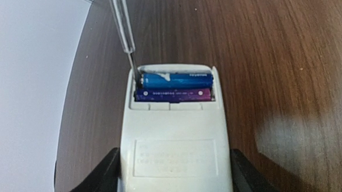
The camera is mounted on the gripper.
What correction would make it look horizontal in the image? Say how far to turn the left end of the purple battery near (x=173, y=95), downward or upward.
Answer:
Turn it upward by 1°.
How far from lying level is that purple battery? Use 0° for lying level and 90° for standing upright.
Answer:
48°.
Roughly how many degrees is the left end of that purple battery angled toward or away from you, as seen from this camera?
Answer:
Toward me by 2°.
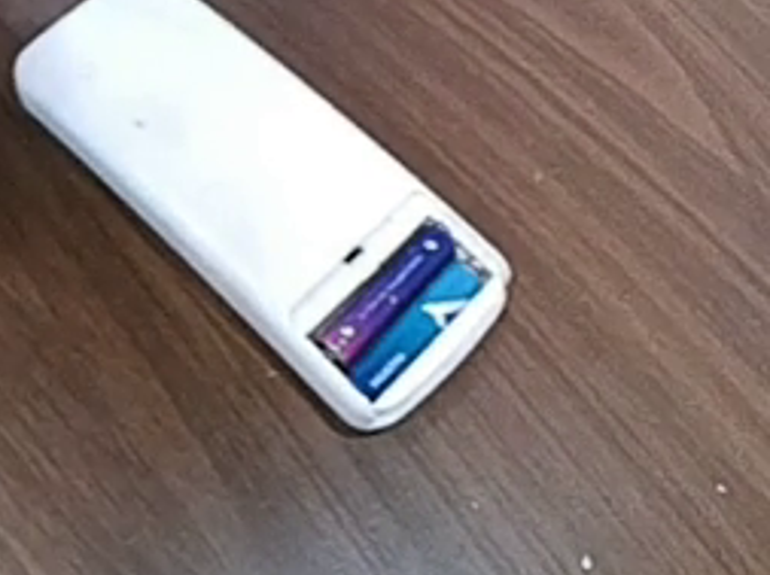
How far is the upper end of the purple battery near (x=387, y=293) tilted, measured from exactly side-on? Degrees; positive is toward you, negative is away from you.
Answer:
-26
